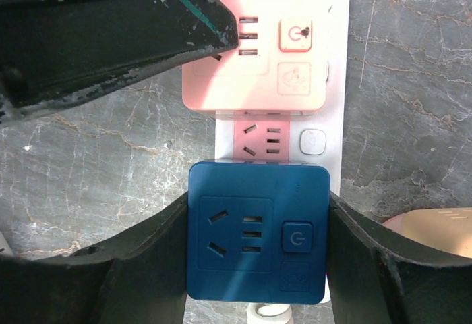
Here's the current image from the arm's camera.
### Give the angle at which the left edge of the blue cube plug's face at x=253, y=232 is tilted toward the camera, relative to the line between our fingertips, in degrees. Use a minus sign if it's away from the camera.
-1

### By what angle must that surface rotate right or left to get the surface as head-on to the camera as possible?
turn it right by 3 degrees

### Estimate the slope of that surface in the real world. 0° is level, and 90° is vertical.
4 degrees

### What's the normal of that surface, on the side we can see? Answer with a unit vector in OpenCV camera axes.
(-0.11, 0.00, -0.99)

